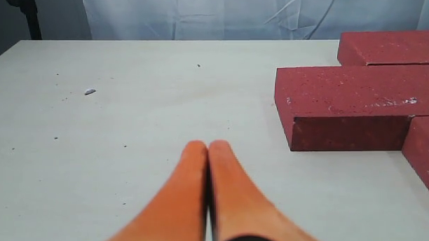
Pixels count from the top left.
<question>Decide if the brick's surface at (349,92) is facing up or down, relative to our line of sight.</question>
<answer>Up.</answer>
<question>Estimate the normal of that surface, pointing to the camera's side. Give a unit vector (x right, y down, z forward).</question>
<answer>(-0.01, -0.80, -0.59)</answer>
